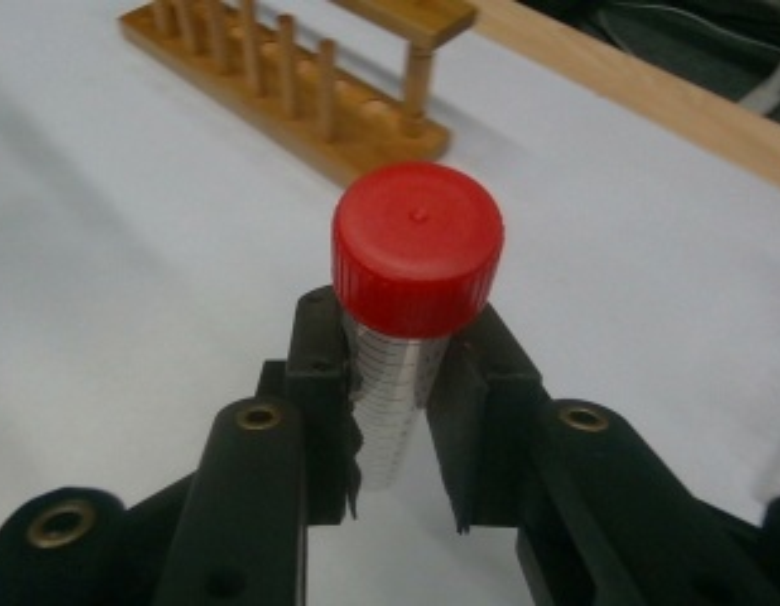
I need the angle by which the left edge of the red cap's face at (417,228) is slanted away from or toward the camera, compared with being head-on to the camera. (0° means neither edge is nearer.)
5 degrees toward the camera.

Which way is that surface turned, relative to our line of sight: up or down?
Up.

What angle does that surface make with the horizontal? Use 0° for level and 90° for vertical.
11 degrees.

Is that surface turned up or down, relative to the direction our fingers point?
Up.

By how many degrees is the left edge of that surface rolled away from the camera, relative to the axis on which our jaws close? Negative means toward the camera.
4

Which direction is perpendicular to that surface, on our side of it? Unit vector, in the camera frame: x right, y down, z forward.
(0.03, -0.43, -0.90)

